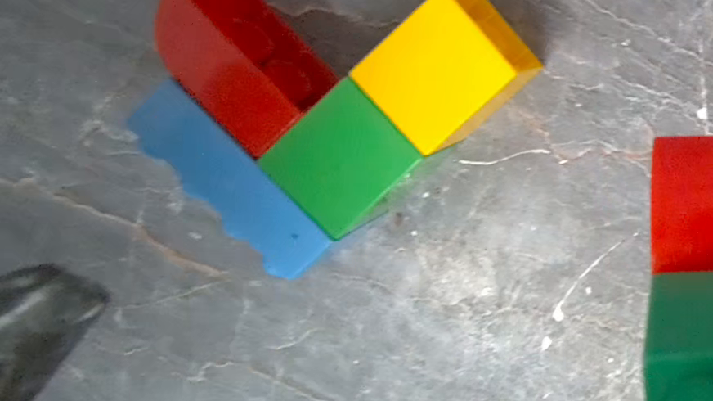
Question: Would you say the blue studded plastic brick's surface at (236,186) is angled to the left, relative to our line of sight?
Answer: Yes

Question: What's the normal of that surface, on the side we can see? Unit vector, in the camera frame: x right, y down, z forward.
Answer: [-0.50, 0.26, -0.83]

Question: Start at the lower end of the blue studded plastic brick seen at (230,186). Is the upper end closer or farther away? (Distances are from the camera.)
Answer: Farther away

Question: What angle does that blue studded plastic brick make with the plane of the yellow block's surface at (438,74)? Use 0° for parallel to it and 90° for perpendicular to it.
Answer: 1 degree

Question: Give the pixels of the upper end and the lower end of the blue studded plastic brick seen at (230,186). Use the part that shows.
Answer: (140,93) and (309,267)

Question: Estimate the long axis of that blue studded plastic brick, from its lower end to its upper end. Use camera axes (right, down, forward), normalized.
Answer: [-0.62, -0.77, 0.14]

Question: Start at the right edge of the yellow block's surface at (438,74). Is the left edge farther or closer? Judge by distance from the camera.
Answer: Farther

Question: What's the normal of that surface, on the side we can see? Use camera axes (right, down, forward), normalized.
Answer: [-0.50, 0.27, -0.82]

